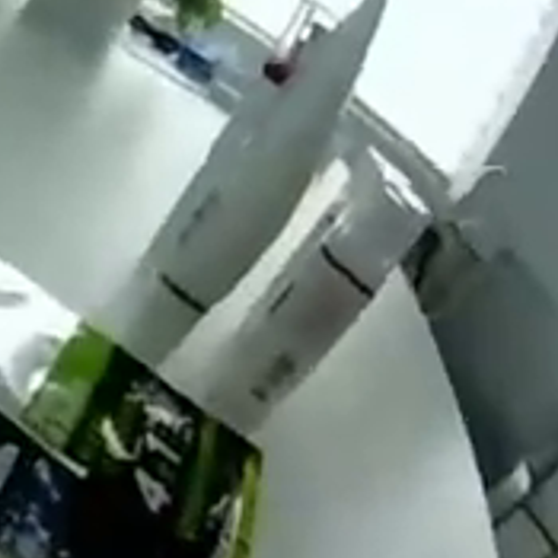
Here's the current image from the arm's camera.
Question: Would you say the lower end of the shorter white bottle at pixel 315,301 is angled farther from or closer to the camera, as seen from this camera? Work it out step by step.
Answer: Ends: lower 217,412; upper 403,185
Axis, upper to lower (right, down, forward): (-0.65, 0.74, 0.17)
Result: farther

